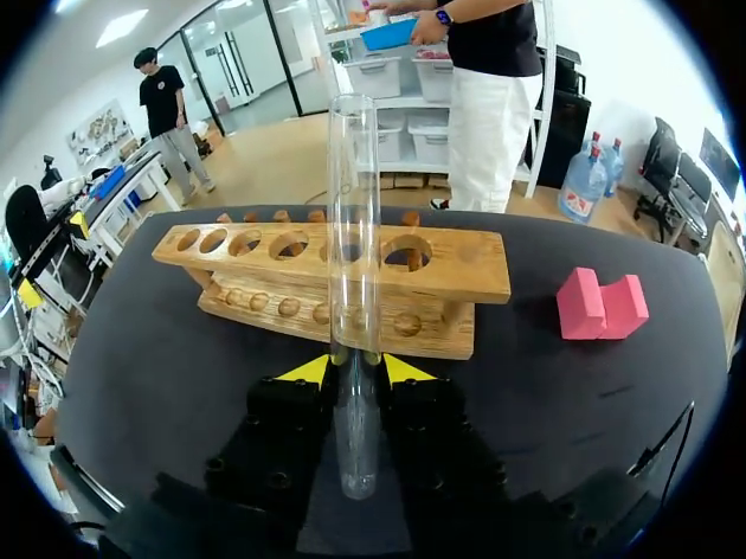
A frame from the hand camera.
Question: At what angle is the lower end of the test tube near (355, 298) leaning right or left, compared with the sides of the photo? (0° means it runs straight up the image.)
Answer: Right by 1 degree

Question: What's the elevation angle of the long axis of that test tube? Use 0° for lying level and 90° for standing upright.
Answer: 33 degrees

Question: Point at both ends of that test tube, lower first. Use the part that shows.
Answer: (360, 499) and (353, 94)

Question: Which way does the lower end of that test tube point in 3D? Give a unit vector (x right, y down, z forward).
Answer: (0.02, 1.00, -0.04)

